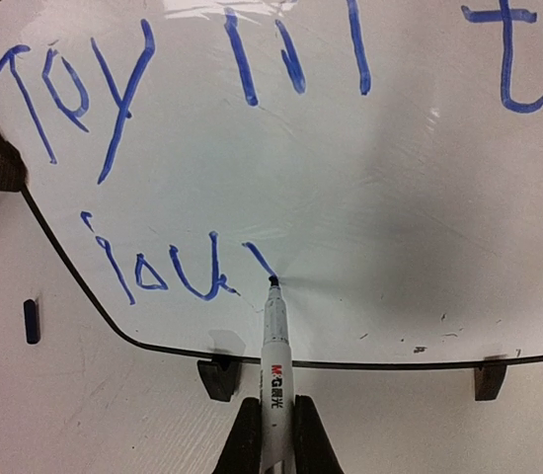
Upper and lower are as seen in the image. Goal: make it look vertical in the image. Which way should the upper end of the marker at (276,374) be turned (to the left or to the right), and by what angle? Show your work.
Ends: upper (273,275); lower (279,472)
Result: Turn it to the right by 2 degrees

